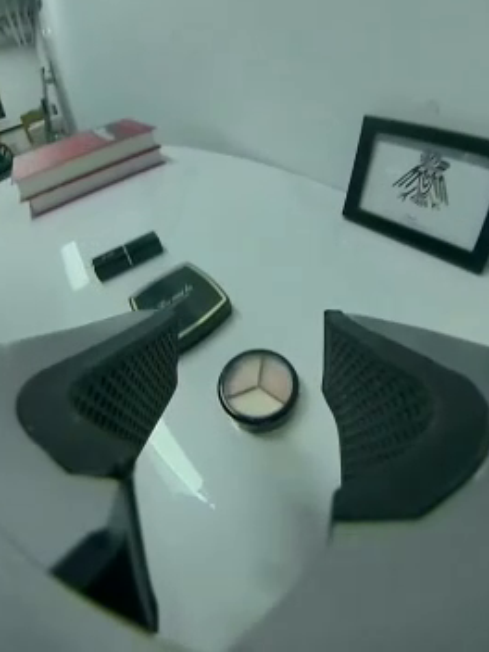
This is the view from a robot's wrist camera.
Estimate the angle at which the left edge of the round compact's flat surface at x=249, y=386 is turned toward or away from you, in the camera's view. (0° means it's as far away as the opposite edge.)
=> Away from me by 7 deg.
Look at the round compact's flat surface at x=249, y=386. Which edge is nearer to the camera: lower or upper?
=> The lower edge.
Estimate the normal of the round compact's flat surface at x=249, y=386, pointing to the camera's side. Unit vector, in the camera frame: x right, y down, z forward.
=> x=-0.13, y=-0.50, z=-0.86
